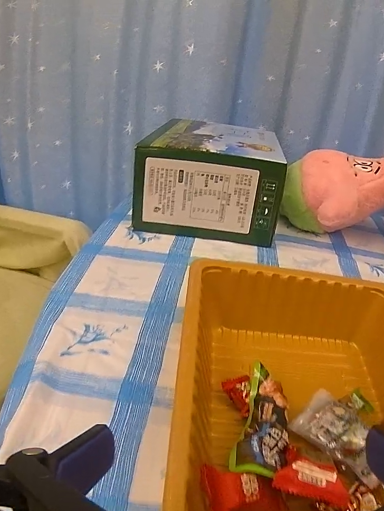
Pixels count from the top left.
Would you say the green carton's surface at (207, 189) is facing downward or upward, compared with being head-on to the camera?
down
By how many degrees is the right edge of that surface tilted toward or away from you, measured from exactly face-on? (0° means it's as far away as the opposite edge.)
5 degrees toward
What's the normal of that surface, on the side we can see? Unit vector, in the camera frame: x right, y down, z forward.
(-0.12, 0.43, -0.89)
